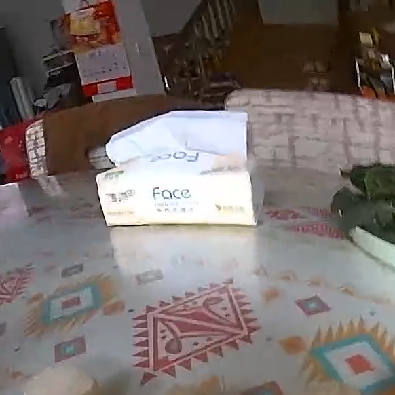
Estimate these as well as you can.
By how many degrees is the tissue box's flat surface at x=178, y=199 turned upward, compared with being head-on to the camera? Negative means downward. -17
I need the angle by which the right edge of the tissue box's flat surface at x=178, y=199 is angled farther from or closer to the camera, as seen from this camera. Closer by 17°.
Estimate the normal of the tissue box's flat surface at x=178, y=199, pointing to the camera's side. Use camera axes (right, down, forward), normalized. x=-0.24, y=0.27, z=-0.93
